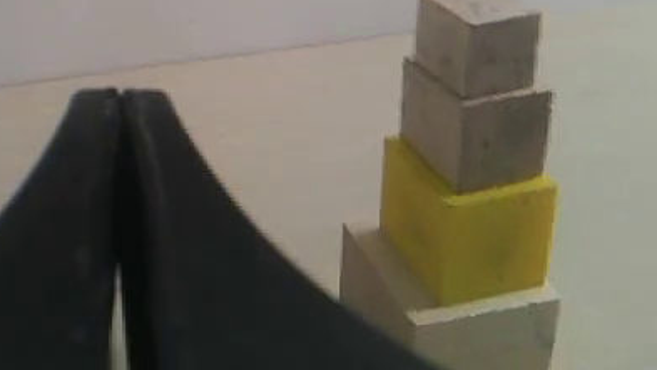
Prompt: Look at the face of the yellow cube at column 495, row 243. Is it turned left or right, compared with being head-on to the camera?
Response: Right

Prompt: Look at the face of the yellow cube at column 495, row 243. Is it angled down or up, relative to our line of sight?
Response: Down

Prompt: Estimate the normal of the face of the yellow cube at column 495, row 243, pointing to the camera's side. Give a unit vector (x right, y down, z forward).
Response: [0.36, 0.55, -0.76]

